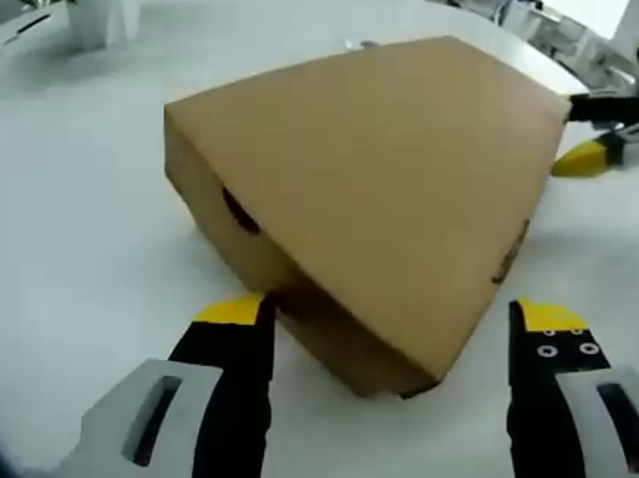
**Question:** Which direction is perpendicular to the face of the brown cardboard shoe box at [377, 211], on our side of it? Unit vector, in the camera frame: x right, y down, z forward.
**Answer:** x=0.10, y=-0.51, z=-0.85

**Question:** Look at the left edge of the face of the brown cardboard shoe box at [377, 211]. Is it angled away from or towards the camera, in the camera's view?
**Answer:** towards

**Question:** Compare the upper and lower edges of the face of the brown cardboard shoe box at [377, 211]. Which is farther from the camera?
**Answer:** upper

